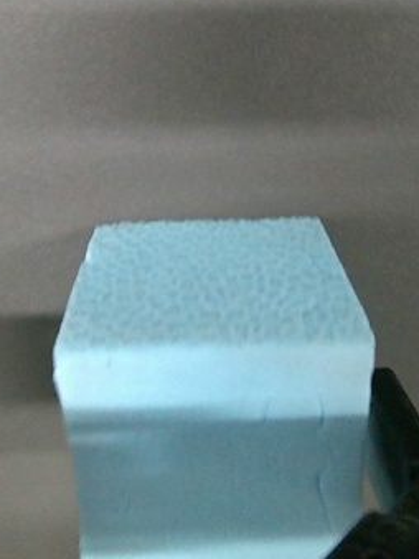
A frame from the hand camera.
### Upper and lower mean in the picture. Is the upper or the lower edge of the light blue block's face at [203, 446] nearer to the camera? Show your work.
Normal (right, down, forward): x=0.02, y=0.45, z=-0.89
Result: upper

